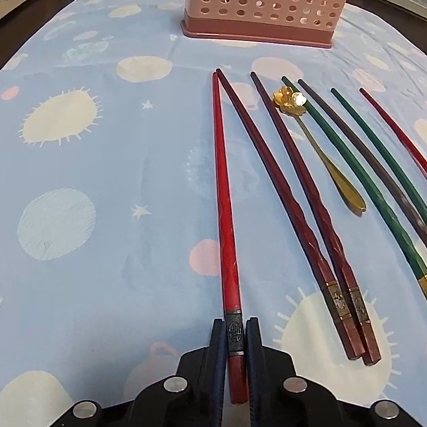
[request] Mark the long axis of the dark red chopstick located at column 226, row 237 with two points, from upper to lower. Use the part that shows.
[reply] column 214, row 72 and column 240, row 403
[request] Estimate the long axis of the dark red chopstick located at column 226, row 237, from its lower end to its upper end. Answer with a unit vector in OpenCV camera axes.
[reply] x=-0.04, y=-0.81, z=0.58
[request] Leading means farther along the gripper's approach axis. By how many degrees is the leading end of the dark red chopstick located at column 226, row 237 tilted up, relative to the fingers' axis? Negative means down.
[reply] 46
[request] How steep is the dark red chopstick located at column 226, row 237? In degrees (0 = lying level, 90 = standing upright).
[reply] 1°.
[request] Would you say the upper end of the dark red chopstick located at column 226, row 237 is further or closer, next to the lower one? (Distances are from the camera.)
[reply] Further.
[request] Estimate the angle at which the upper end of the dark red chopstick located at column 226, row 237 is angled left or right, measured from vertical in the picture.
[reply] Left by 5°.
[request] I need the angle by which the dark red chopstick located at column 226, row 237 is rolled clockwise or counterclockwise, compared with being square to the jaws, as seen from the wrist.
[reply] Counterclockwise by 6°.
